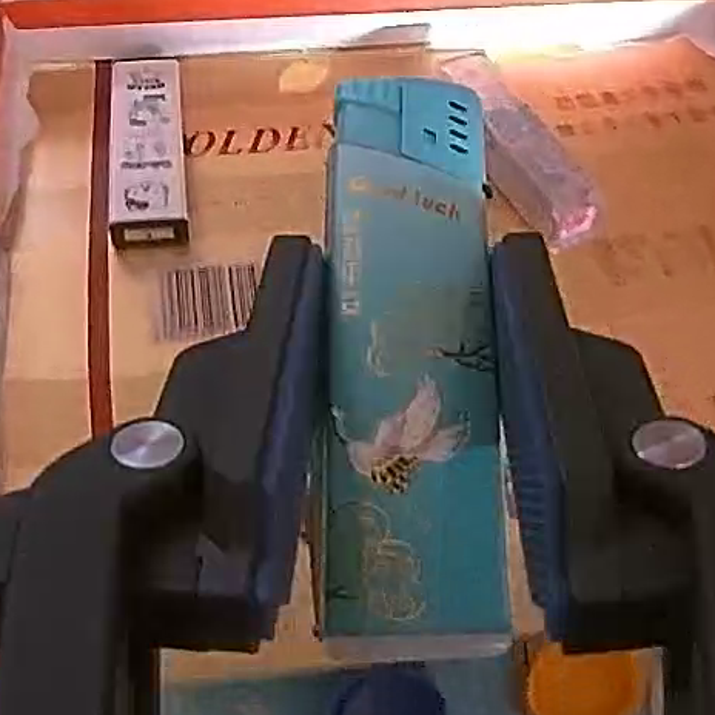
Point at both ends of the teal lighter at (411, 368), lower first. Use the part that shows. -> (422, 654) and (401, 78)
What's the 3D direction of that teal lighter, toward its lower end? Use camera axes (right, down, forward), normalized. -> (0.01, 0.94, -0.33)
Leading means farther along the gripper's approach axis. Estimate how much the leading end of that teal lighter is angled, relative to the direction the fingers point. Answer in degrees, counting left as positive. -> 2
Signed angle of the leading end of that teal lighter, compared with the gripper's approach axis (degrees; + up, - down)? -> 35
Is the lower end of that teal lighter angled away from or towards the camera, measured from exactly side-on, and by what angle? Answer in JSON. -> {"direction": "towards", "degrees": 20}
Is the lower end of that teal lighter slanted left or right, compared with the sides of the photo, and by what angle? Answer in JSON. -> {"direction": "right", "degrees": 2}
